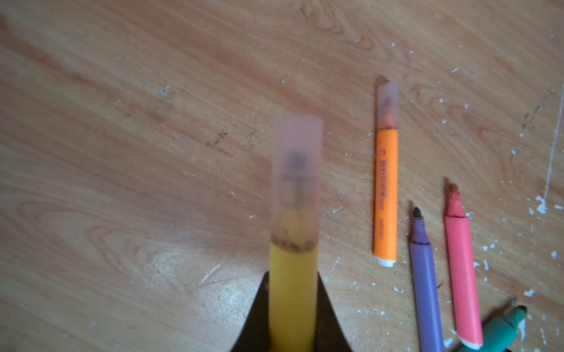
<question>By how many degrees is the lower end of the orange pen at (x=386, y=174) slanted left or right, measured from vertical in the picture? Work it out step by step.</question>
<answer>Ends: lower (x=384, y=266); upper (x=388, y=82)
Result: 1 degree left</answer>
